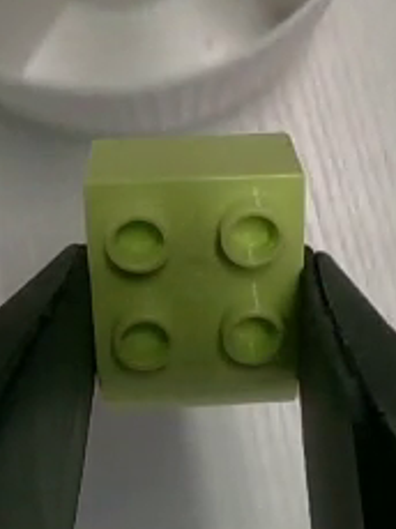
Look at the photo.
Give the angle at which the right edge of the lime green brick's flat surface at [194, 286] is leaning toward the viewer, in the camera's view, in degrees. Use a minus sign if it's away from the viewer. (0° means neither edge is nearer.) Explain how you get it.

Normal (right, down, forward): x=0.07, y=0.33, z=-0.94
Result: -4

